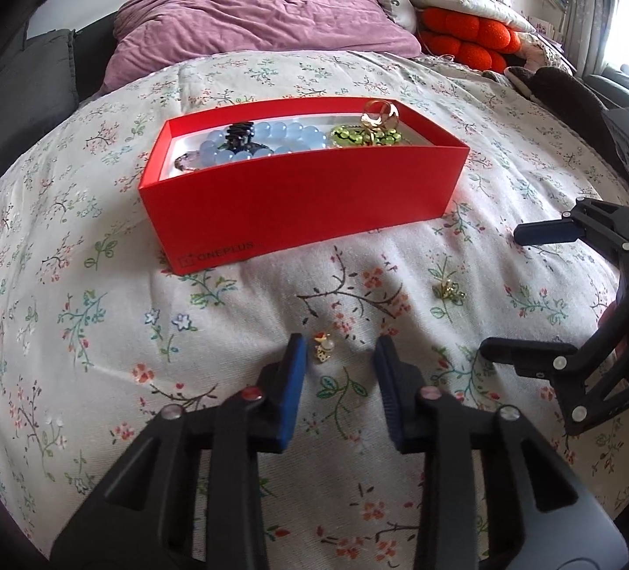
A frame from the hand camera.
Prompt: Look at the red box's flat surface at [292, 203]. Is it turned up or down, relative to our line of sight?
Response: Down.

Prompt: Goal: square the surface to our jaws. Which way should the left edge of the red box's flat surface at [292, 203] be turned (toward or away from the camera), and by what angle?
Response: Turn it away from the camera by 22 deg.

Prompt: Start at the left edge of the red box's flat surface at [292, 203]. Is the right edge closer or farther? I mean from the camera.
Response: Farther.

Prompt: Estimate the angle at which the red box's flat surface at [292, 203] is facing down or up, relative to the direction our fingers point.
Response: Down by 37 deg.

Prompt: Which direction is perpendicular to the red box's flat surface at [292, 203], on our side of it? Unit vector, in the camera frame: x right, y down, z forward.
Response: x=0.33, y=0.76, z=-0.57

